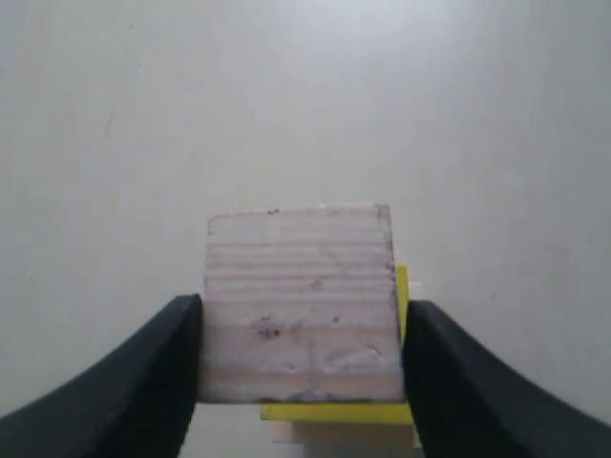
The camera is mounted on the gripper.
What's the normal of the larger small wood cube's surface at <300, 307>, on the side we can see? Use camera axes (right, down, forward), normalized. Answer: x=-0.17, y=-0.30, z=-0.94
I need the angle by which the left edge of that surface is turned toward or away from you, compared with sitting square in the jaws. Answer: 10 deg away
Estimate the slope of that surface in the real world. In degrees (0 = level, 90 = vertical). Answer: 4 deg
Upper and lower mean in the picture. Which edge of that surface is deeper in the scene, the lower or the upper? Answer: Upper
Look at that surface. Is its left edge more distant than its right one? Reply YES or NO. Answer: YES
